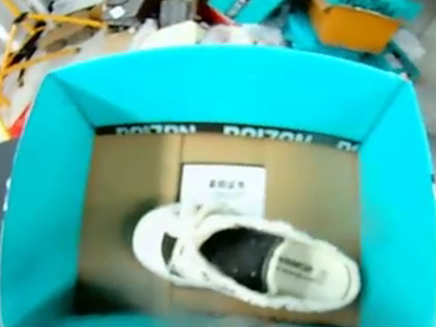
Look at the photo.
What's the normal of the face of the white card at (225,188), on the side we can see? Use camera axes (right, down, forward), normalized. [-0.06, -0.39, -0.92]
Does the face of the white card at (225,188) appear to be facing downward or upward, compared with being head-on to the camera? up
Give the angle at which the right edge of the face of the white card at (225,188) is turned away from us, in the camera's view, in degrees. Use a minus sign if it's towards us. -2
